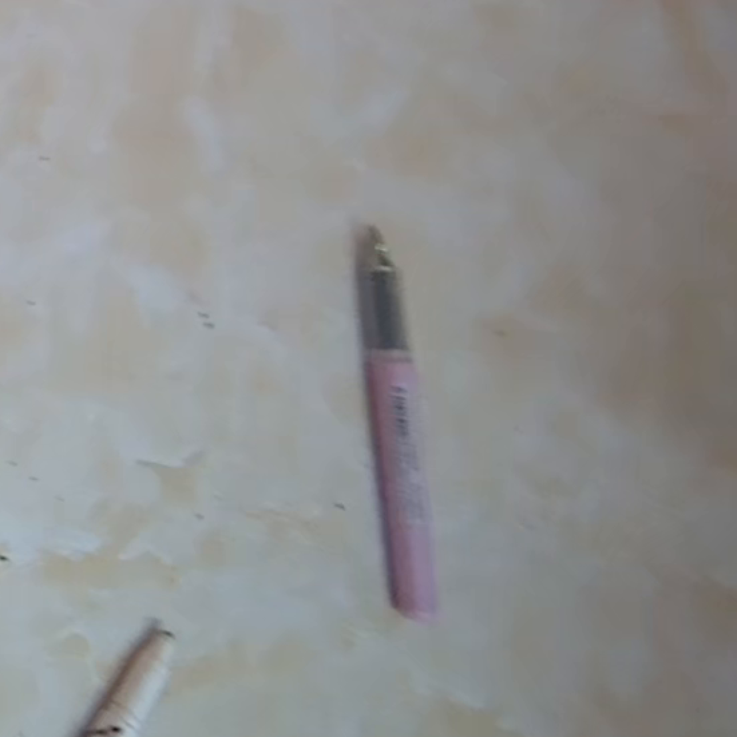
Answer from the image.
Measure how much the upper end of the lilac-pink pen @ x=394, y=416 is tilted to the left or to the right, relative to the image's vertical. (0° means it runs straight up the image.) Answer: 6 degrees to the left
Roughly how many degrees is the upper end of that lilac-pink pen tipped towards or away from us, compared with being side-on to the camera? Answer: 5 degrees towards us
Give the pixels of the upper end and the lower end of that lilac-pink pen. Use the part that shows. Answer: x=374, y=229 and x=416, y=619
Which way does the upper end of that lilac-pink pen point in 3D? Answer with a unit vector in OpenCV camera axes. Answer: [-0.04, -1.00, -0.05]
